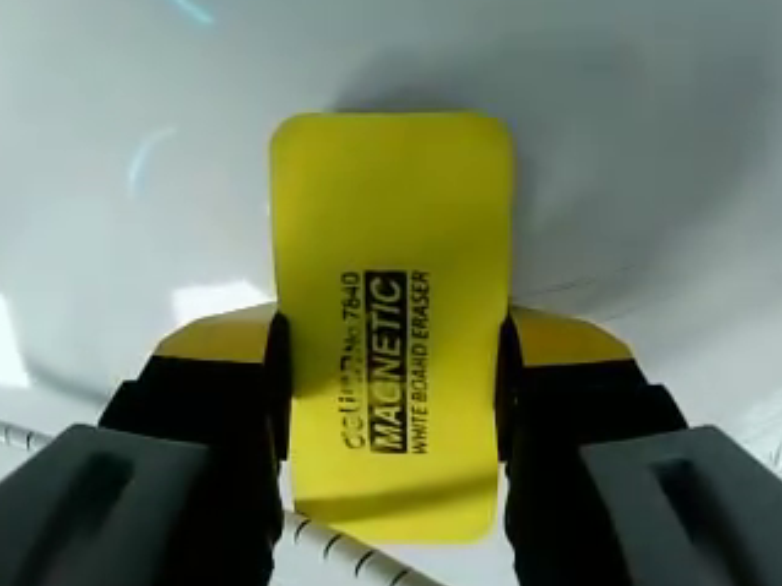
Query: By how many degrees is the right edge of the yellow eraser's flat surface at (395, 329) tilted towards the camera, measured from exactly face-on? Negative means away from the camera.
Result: 2
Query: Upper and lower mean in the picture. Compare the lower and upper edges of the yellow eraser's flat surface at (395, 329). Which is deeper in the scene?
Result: lower
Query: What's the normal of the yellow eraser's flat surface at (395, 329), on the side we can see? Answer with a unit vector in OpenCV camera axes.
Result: [-0.04, 0.28, -0.96]
